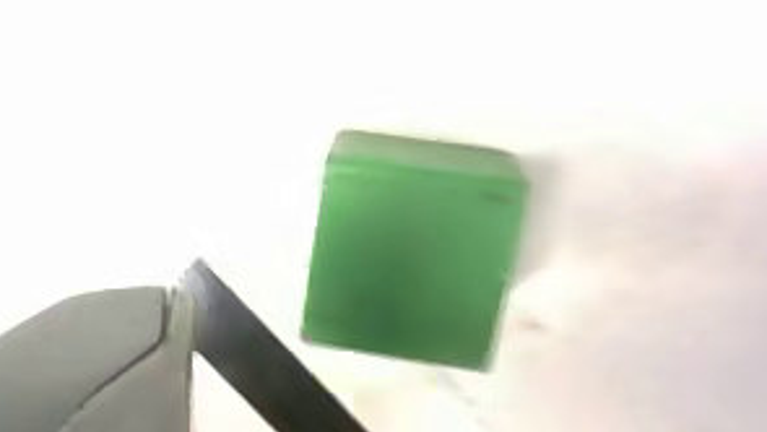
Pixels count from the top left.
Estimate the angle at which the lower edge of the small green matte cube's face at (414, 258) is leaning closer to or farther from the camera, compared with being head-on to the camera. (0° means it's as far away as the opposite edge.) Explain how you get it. Normal (right, down, forward): [-0.01, 0.25, -0.97]
Result: 17° farther.
